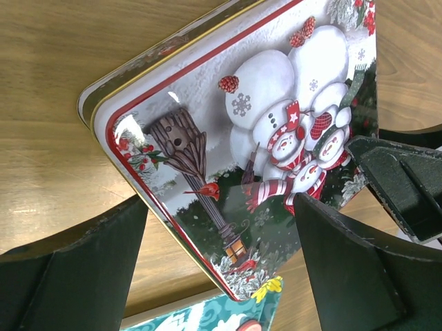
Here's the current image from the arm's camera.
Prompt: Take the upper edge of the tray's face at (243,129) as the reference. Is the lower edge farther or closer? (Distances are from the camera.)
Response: Farther.

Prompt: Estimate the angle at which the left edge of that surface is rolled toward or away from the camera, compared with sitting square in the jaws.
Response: 31° toward.

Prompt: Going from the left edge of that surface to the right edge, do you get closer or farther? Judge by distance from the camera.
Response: Farther.

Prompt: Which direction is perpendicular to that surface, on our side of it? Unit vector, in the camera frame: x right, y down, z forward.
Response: [0.50, 0.34, -0.79]

